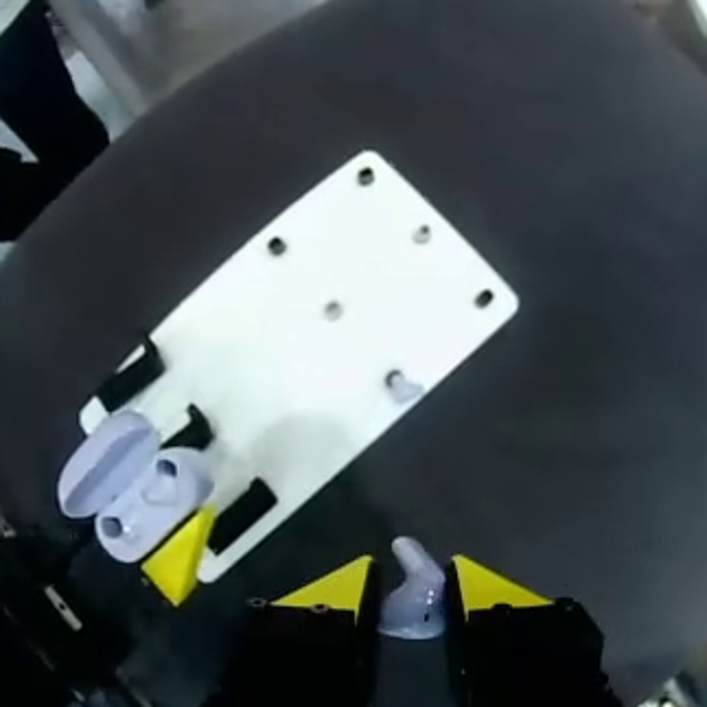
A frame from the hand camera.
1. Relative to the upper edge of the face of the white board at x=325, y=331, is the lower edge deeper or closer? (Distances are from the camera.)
closer
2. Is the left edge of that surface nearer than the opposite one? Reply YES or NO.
NO
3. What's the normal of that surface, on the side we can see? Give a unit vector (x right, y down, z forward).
[-0.08, -0.14, -0.99]
